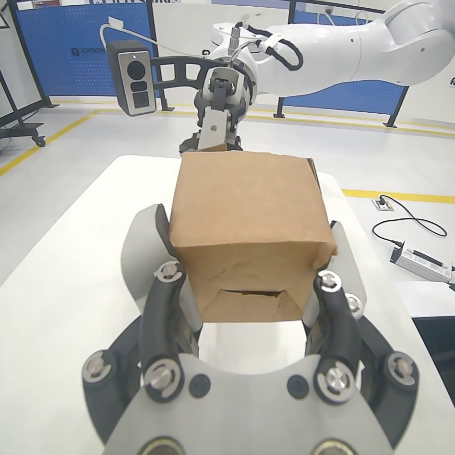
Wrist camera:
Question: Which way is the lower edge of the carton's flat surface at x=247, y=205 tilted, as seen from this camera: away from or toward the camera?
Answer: toward

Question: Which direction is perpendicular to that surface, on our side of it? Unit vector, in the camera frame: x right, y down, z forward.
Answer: x=-0.05, y=-0.63, z=-0.77

